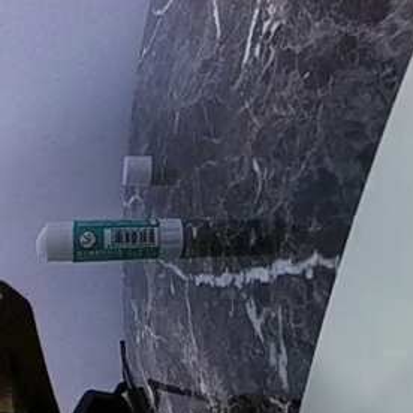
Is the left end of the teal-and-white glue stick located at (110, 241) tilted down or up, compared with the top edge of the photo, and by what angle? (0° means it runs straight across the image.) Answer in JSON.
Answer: {"direction": "none", "degrees": 0}
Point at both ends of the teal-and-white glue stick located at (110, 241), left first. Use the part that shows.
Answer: (36, 241) and (183, 241)
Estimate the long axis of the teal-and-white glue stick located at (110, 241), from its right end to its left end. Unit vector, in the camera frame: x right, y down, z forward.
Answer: [-0.96, -0.05, -0.26]
